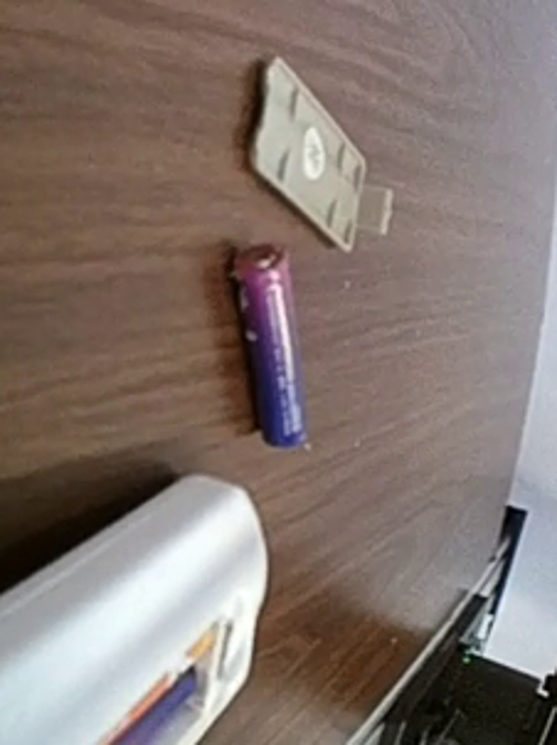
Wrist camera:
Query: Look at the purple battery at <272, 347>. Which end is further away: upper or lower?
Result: Lower
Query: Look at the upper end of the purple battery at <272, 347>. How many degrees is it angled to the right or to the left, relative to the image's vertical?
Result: Left by 9 degrees
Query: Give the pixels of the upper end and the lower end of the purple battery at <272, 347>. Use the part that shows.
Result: <255, 246> and <286, 448>
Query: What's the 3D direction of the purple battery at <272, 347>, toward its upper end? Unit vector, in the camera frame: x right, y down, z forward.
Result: x=-0.11, y=-0.80, z=-0.59
